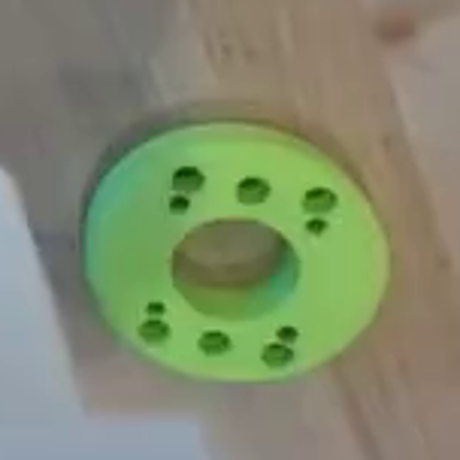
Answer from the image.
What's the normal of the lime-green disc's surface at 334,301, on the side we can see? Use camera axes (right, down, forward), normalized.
(0.16, 0.48, -0.86)
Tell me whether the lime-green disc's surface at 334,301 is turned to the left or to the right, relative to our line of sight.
To the right.
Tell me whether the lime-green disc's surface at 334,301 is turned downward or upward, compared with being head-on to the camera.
Downward.
